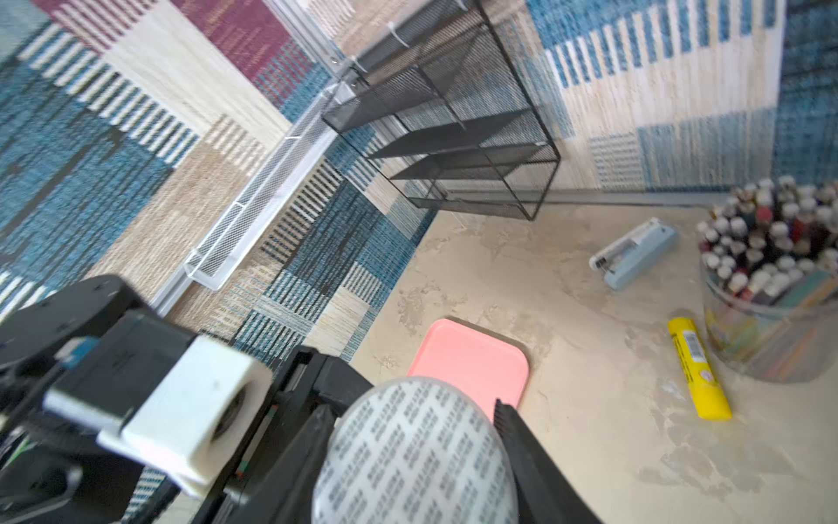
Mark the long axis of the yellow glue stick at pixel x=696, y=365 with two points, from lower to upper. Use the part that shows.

x=717, y=419 and x=677, y=317

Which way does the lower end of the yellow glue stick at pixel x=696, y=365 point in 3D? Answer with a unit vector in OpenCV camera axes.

[-0.11, 0.82, -0.56]

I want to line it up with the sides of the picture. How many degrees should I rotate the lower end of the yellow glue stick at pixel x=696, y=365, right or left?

turn it 21° left

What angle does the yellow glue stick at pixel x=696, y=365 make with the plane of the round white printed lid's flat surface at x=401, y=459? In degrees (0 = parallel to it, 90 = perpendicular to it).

3°

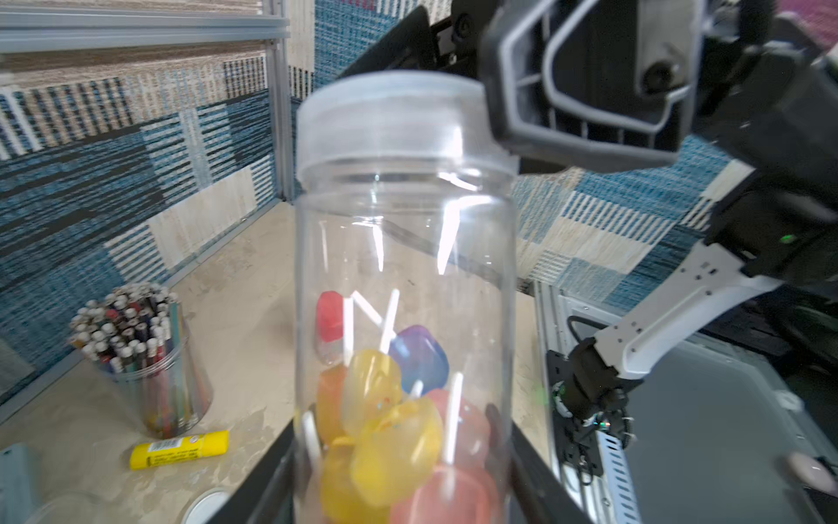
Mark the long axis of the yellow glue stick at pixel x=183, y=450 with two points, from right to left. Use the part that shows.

x=228, y=441 and x=129, y=459

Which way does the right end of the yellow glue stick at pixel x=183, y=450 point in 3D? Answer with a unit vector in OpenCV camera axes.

[0.93, -0.03, 0.36]

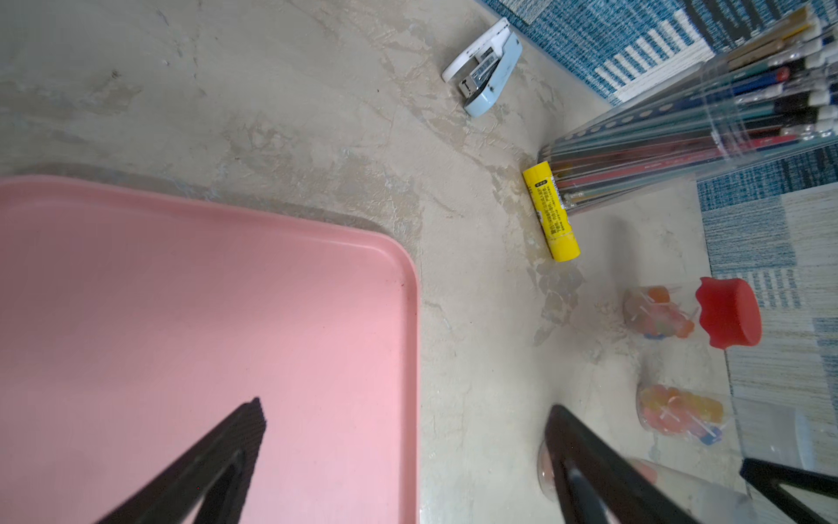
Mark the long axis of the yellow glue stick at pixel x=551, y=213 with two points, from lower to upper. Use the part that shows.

x=568, y=260 and x=533, y=166

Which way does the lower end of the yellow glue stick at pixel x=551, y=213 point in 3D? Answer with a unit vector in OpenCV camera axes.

[0.39, 0.92, 0.09]

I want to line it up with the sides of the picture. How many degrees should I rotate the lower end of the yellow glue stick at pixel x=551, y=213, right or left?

turn it 20° left

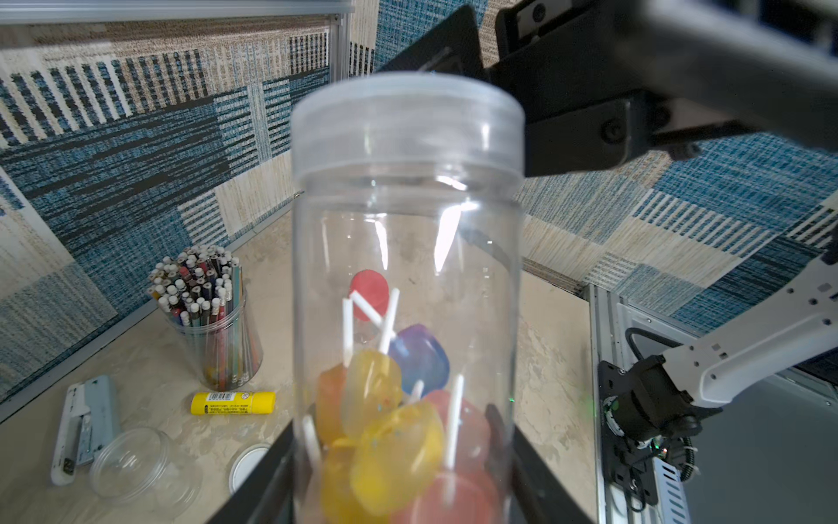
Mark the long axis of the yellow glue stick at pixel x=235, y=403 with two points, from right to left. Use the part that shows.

x=274, y=403 and x=191, y=403

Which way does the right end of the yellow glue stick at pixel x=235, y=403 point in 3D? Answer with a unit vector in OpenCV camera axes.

[0.97, 0.08, 0.25]

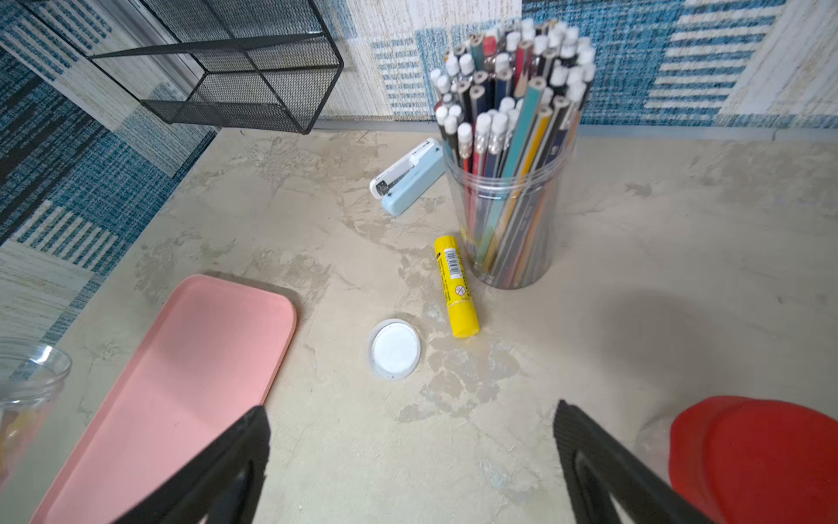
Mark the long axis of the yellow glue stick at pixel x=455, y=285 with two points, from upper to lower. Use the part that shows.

x=442, y=236 and x=468, y=336

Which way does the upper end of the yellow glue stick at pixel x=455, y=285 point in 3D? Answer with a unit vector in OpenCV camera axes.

[-0.19, -0.86, 0.48]

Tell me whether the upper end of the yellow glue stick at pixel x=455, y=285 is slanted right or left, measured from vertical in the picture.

left

